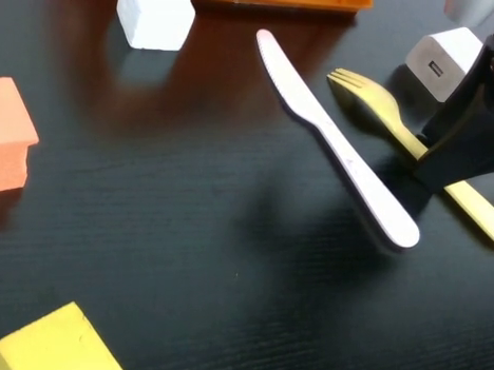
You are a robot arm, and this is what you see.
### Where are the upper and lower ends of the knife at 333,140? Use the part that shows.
254,34 and 414,245

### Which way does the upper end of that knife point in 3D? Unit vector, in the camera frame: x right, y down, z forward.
x=-0.52, y=-0.77, z=0.37

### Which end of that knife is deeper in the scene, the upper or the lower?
Upper

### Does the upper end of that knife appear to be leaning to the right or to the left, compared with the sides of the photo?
Left

